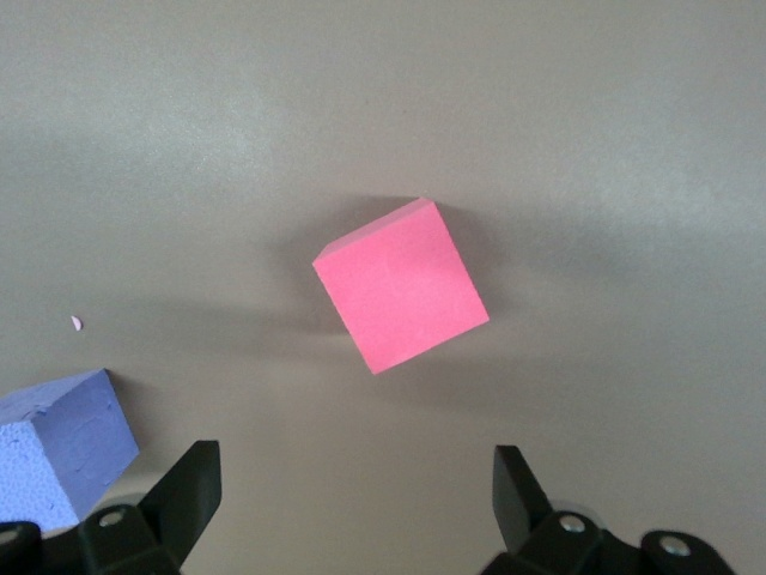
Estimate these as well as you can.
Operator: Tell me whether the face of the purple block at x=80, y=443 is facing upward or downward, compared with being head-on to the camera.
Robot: Up
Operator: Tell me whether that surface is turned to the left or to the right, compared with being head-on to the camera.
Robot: Right
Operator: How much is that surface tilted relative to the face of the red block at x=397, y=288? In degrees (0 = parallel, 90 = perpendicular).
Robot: 88°
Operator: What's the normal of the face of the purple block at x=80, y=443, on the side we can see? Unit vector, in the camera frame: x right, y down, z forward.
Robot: x=0.96, y=-0.26, z=-0.06
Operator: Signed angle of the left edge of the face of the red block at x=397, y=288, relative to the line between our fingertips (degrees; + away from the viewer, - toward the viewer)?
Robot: -2
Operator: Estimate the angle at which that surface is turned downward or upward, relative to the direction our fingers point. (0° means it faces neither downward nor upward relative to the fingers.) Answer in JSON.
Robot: {"direction": "down", "degrees": 8}
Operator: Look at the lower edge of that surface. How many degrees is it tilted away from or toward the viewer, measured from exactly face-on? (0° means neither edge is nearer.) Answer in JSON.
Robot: {"direction": "away", "degrees": 12}
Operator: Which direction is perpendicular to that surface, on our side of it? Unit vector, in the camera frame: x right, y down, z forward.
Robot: x=0.04, y=0.21, z=-0.98
